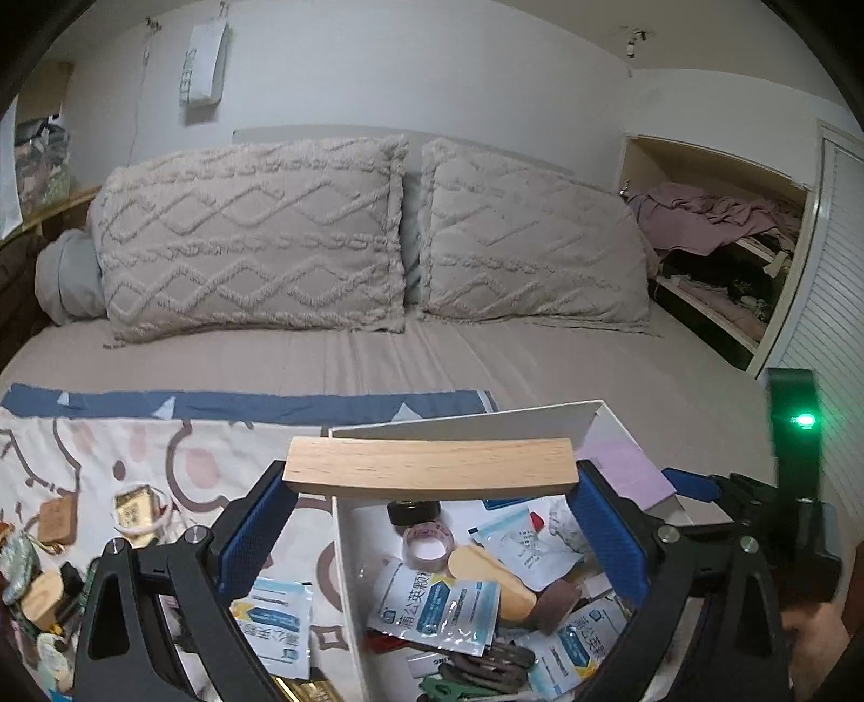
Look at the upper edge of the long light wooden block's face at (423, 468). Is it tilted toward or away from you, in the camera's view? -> Away.
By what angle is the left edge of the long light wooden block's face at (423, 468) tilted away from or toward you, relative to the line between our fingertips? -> Away by 1 degree.
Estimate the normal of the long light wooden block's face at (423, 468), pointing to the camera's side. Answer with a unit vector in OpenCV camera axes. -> [0.01, -0.69, -0.72]
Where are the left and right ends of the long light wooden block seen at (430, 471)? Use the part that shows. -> (284, 462) and (577, 466)
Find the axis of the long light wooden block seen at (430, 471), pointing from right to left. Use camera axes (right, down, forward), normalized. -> [-1.00, -0.01, 0.00]
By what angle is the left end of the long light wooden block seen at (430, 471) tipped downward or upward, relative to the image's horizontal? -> Up by 1 degree.
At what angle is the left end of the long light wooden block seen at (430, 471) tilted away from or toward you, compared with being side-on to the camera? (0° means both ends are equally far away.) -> 0 degrees.
